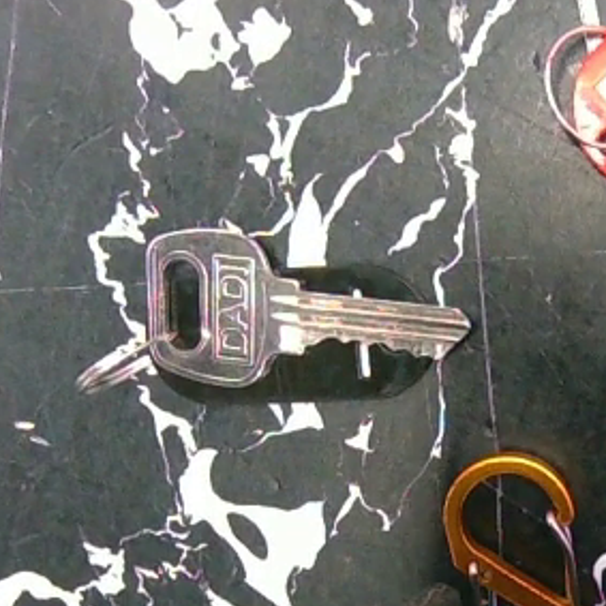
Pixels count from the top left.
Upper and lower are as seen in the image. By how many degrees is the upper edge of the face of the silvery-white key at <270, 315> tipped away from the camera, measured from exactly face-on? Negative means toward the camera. -3
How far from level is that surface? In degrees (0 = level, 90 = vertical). 2 degrees
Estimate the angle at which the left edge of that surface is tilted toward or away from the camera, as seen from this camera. 24 degrees away
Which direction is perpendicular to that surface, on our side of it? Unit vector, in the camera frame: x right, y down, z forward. [-0.37, 0.04, -0.93]
